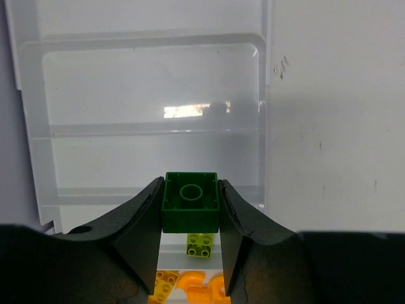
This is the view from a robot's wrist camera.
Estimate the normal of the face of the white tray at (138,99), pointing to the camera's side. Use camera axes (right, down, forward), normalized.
x=-0.03, y=0.16, z=-0.99
